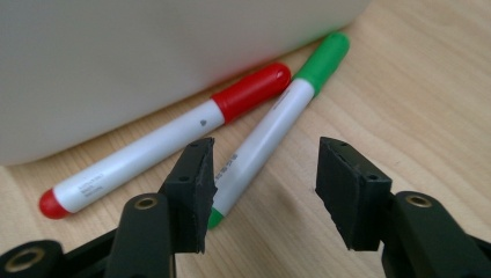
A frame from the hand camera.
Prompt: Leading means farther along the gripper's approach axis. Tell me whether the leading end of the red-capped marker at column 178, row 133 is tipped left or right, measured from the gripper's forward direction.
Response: Right

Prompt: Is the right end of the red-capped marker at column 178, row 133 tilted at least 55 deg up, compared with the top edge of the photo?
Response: No

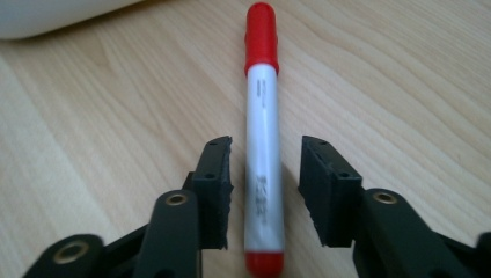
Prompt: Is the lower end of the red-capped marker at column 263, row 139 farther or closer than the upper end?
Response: Closer

